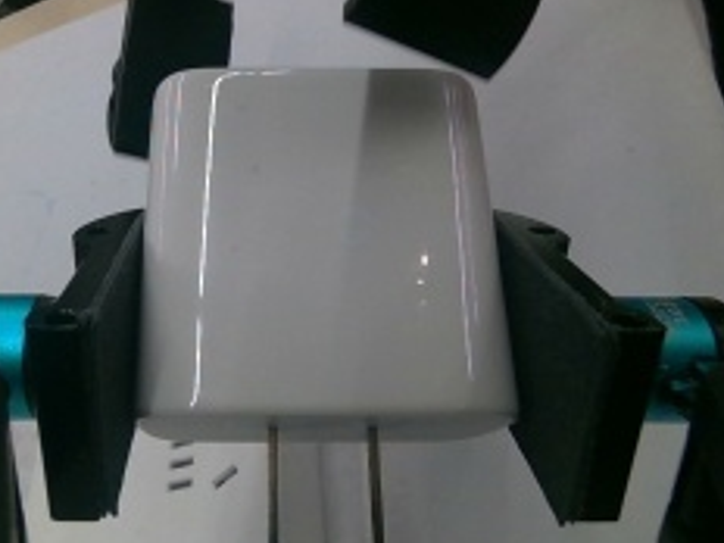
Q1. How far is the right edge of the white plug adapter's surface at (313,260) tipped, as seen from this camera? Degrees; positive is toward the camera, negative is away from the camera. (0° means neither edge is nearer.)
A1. -3

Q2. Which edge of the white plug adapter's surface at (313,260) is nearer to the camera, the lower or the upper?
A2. The lower edge.

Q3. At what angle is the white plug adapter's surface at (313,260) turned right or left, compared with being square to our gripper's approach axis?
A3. Left by 2°.

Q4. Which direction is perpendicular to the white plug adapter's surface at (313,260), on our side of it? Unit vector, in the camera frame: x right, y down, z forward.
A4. (0.12, -0.32, -0.94)

